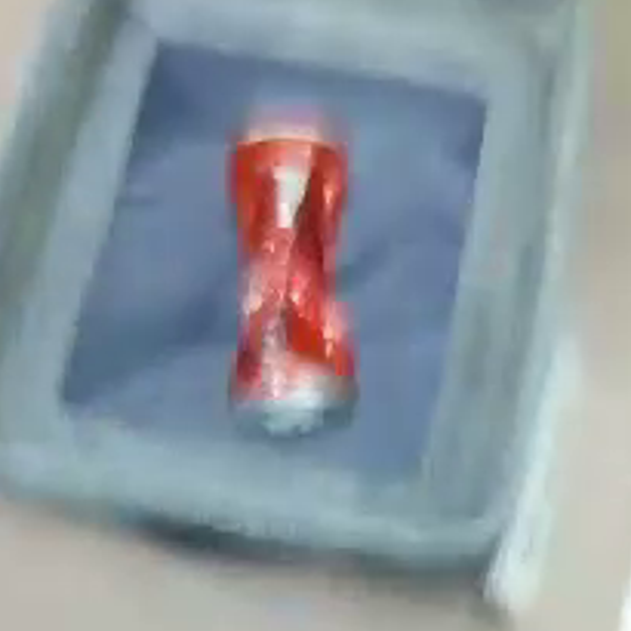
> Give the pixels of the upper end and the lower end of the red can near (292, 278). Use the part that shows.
(285, 124) and (298, 432)
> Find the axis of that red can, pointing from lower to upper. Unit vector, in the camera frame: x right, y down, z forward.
(-0.04, -0.96, 0.29)
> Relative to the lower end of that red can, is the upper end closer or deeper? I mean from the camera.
deeper
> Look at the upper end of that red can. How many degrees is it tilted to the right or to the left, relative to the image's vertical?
left by 2 degrees
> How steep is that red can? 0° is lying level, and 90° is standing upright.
6 degrees
